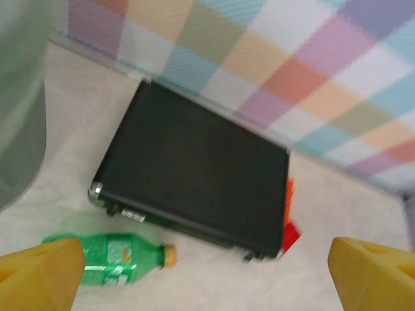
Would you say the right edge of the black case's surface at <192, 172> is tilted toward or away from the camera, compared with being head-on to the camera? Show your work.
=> Normal (right, down, forward): [0.44, -0.36, -0.82]
Result: away
